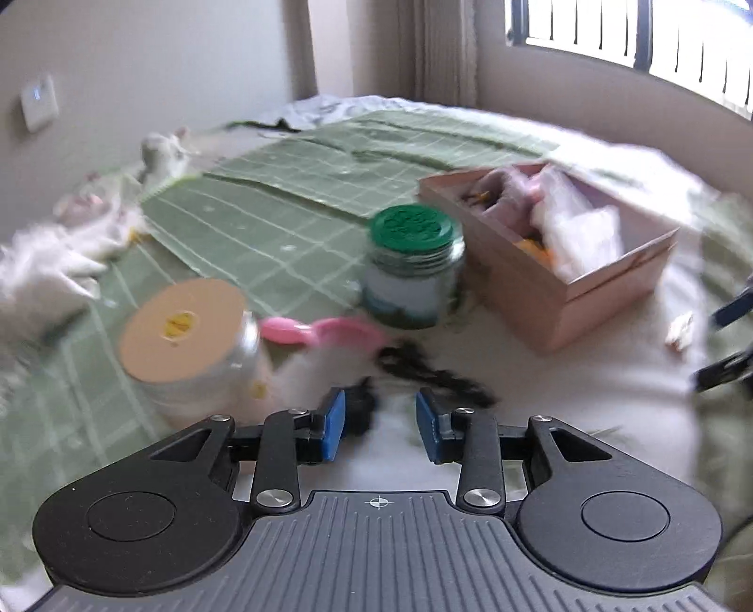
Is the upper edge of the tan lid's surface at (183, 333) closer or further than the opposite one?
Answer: Further.
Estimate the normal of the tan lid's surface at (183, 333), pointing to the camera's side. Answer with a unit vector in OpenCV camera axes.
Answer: x=0.02, y=-0.73, z=-0.68
